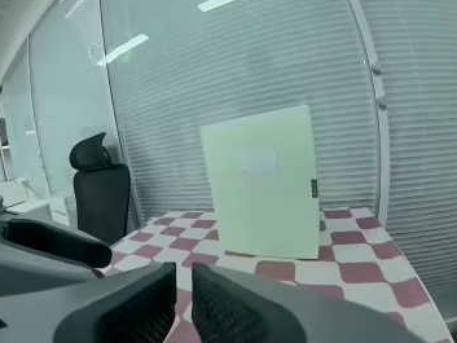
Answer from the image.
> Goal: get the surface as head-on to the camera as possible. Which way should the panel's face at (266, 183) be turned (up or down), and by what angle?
Turn it 15 degrees up
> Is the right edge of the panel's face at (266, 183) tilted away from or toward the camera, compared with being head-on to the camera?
Toward the camera
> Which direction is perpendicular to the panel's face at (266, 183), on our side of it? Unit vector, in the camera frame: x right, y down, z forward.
[-0.38, 0.21, -0.90]
